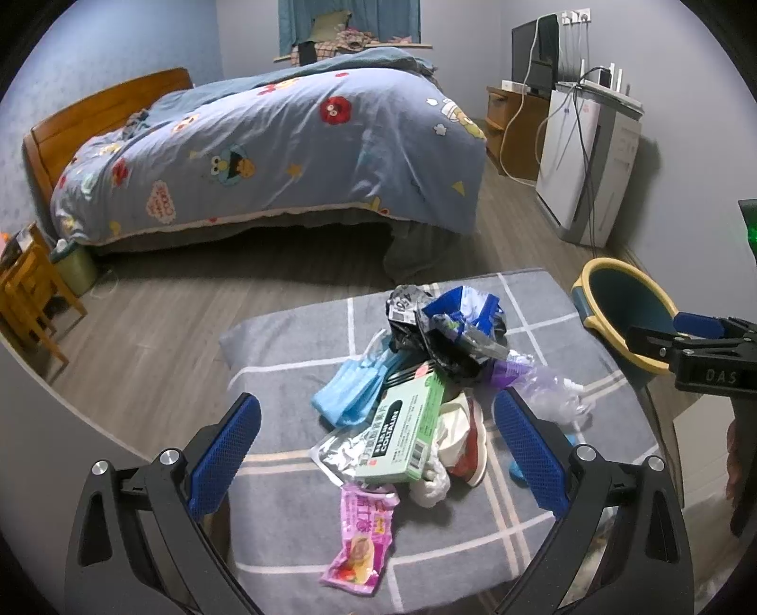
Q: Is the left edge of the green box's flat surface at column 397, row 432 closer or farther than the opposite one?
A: Farther.
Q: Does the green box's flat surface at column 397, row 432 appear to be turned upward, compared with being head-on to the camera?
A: Yes.
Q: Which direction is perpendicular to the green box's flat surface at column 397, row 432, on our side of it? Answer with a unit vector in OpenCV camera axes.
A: x=-0.68, y=-0.69, z=-0.26
